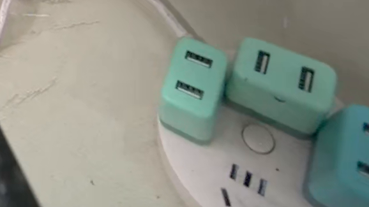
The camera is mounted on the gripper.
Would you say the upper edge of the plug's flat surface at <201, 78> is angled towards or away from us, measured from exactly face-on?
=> away
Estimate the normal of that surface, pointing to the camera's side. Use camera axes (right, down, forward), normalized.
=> [0.06, -0.35, -0.94]
